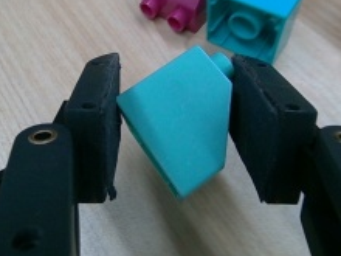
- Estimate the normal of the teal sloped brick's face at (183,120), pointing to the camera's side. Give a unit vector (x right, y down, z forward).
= [0.03, -0.18, -0.98]
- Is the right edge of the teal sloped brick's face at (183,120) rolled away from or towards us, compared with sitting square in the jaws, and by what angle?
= 3 deg towards
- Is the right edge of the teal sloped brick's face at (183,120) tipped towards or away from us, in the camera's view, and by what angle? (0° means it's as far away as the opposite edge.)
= 4 deg away
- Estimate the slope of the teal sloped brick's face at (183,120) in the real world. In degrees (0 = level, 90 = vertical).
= 16 deg
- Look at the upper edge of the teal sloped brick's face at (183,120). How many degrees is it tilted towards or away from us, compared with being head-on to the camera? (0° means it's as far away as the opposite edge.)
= 12 deg away
